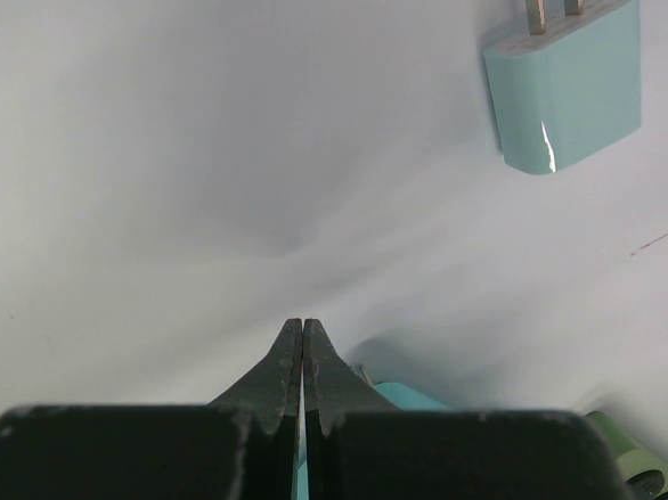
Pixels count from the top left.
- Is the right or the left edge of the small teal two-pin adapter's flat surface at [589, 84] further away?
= Right.
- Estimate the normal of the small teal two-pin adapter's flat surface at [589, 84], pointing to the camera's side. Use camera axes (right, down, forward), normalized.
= [0.27, 0.36, -0.89]
